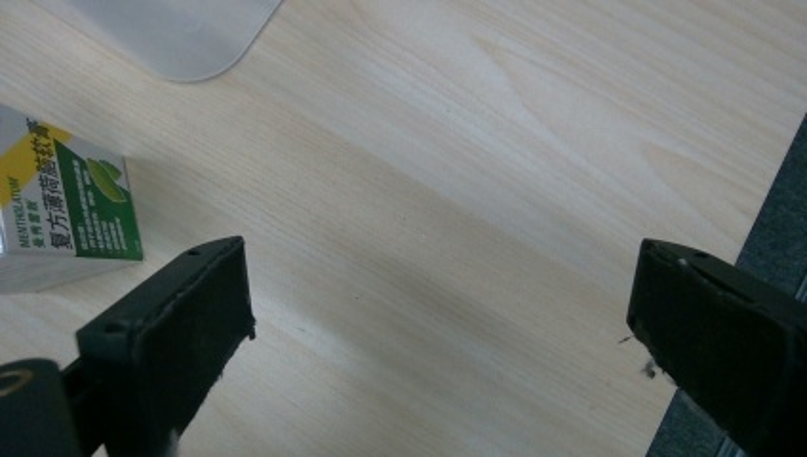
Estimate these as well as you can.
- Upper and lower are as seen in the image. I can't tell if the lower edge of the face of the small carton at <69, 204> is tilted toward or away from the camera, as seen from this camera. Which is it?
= toward
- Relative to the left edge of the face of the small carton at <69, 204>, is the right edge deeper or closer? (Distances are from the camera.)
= deeper
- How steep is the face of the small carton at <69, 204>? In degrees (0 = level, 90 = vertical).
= 89°
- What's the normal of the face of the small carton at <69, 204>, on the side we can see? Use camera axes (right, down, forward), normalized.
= x=0.96, y=-0.25, z=0.08
